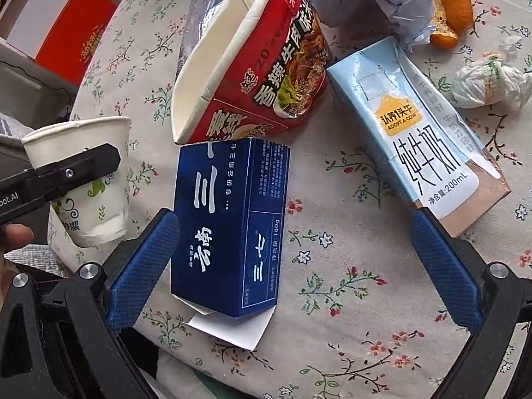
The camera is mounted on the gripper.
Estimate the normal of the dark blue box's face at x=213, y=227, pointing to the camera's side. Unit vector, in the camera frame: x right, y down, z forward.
(-0.43, -0.05, -0.90)
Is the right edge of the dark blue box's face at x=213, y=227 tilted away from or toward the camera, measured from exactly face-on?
toward the camera
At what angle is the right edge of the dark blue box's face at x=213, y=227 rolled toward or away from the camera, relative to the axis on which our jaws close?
19° toward the camera
